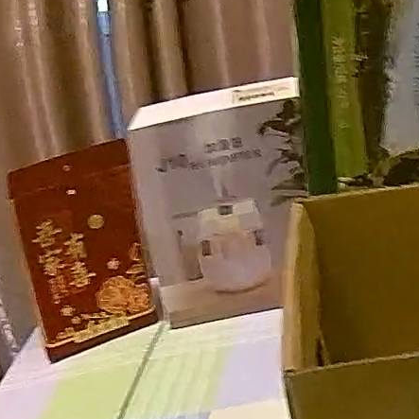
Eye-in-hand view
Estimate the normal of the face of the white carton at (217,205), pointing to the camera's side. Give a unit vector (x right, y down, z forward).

[-0.08, 0.27, -0.96]

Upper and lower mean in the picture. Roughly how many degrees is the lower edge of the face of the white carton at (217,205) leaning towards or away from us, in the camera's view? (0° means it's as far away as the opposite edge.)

away by 15°

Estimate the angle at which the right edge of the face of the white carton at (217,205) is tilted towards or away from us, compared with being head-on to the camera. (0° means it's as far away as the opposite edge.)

towards by 4°

